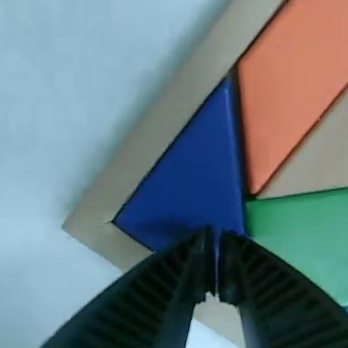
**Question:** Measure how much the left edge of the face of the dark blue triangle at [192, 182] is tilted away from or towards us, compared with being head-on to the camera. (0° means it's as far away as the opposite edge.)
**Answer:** 7 deg away

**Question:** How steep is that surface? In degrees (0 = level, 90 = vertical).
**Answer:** 0 deg

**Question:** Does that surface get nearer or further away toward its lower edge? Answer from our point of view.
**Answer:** further away

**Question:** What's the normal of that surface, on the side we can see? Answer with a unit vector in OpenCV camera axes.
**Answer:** x=-0.15, y=0.17, z=-0.97

